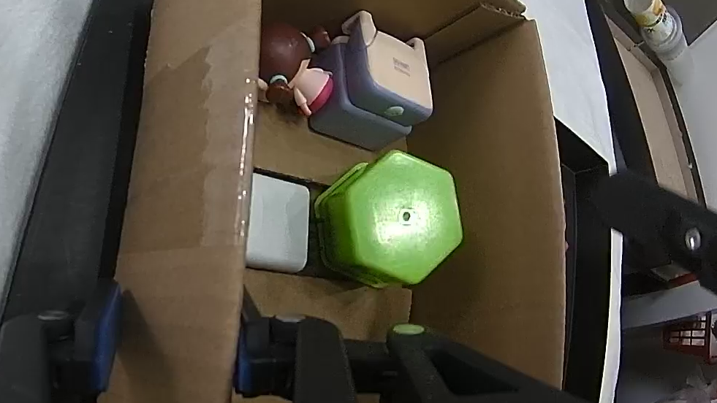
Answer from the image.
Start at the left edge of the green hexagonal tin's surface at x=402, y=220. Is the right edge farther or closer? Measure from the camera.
farther
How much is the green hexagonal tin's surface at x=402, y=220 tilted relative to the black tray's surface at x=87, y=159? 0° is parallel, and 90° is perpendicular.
20 degrees
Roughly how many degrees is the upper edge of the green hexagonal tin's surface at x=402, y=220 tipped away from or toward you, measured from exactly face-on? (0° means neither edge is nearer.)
away by 8 degrees
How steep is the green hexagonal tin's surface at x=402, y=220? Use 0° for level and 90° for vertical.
18 degrees
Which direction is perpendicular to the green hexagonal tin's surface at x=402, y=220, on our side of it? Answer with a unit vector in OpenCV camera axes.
(0.41, -0.16, -0.90)
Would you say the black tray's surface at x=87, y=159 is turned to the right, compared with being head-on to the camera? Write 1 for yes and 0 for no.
1
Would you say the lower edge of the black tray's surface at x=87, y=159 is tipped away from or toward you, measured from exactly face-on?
toward
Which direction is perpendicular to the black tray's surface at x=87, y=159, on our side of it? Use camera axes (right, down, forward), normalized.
(0.69, -0.20, -0.69)
